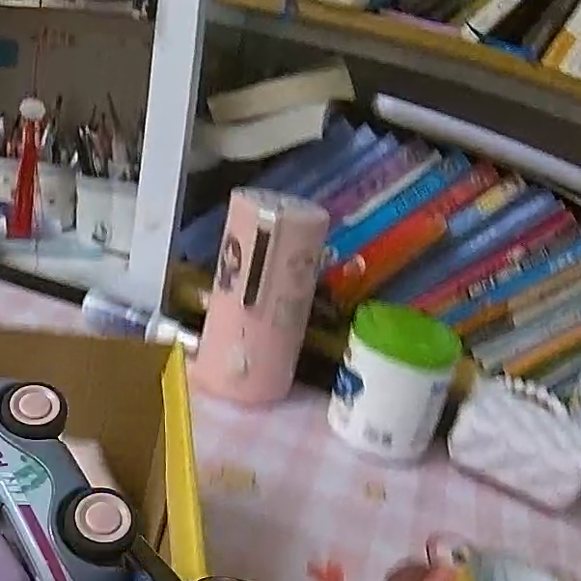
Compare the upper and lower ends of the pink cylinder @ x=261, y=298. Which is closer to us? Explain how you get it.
Ends: lower x=236, y=402; upper x=283, y=193
Axis, upper to lower (right, down, forward): x=-0.24, y=0.93, z=0.29
Result: Upper
